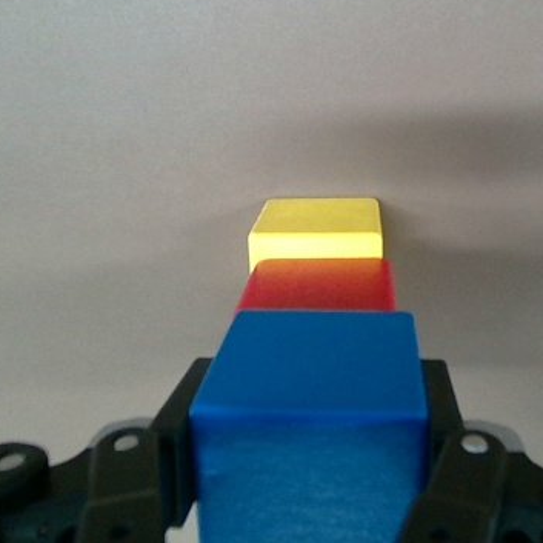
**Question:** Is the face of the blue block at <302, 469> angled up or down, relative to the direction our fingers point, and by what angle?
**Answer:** Down by 3°.

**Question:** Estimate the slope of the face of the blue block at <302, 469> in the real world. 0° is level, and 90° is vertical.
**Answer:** 4°.

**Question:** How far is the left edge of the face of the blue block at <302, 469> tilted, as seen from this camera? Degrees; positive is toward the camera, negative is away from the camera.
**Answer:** -6

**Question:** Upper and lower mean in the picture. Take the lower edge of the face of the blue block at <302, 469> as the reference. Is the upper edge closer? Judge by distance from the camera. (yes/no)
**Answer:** Yes.

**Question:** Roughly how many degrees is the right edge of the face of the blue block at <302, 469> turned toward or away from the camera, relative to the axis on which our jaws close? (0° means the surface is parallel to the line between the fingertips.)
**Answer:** Toward by 1°.

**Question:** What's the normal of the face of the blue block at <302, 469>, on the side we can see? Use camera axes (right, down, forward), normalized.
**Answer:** (-0.15, 0.33, -0.93)

